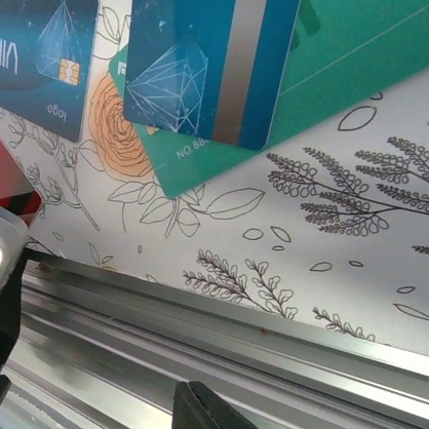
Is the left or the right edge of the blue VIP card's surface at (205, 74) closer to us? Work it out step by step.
Normal (right, down, forward): x=-0.50, y=0.22, z=-0.84
Result: right
